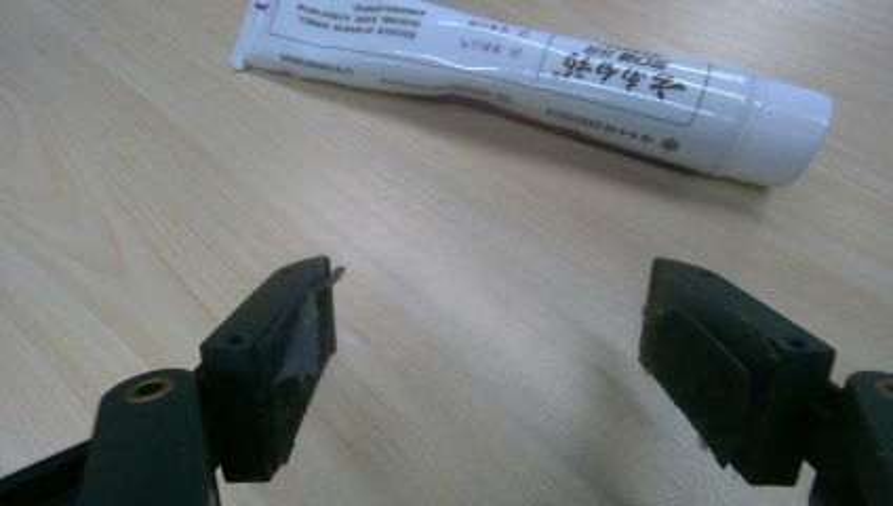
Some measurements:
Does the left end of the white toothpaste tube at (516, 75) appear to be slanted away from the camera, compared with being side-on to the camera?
Yes.
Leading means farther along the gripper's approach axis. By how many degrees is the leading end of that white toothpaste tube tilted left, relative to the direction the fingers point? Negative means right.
67
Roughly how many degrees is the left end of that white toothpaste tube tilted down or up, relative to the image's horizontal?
Up by 10°.
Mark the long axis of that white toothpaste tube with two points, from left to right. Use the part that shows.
(233, 24) and (825, 133)
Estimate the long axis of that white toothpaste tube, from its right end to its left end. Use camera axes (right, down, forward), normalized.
[-0.91, -0.29, 0.30]
